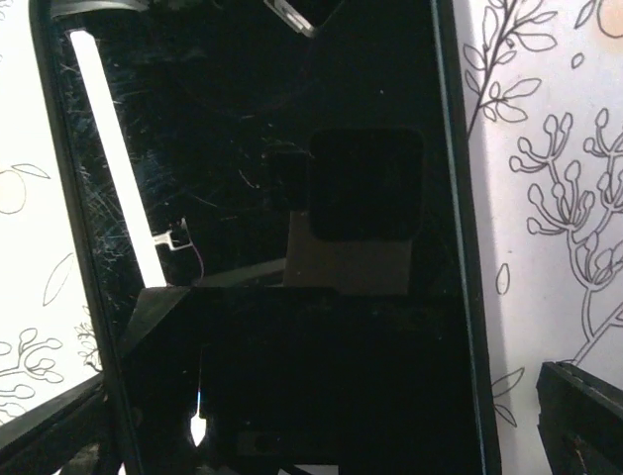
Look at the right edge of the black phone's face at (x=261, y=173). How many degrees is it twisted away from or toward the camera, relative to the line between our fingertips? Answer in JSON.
{"direction": "away", "degrees": 2}

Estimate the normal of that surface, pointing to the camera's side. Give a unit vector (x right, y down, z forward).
[-0.05, 0.11, -0.99]

